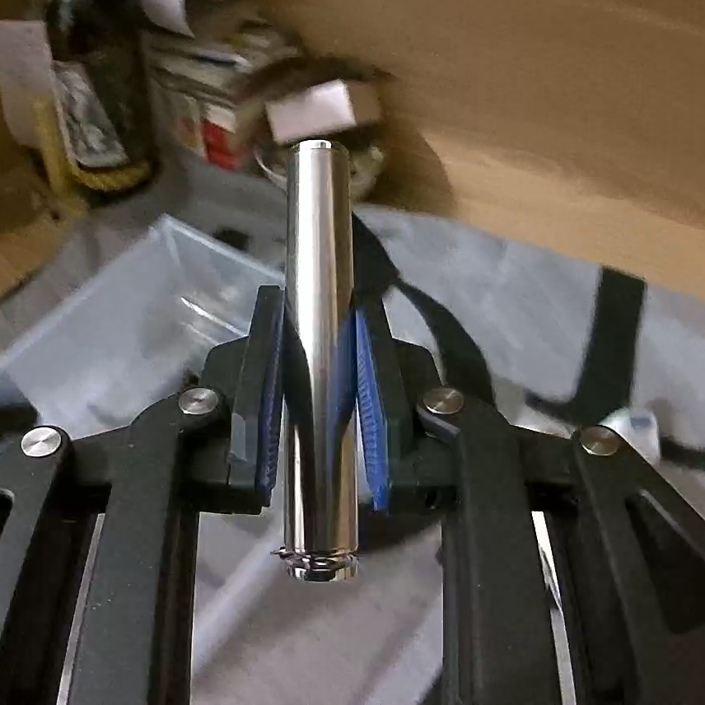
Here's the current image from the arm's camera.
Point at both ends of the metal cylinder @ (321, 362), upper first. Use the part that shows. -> (315, 140) and (326, 581)
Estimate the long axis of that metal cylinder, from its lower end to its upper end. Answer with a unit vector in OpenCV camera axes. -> [-0.04, -0.99, 0.09]
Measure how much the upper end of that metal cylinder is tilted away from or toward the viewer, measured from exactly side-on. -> Away from the viewer by 5 deg.
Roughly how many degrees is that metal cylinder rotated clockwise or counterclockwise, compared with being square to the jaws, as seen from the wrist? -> Counterclockwise by 2 deg.
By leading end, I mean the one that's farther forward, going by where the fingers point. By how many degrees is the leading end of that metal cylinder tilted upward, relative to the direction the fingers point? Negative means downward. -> 51
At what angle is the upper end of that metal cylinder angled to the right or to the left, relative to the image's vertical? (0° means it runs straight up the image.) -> To the left by 1 deg.
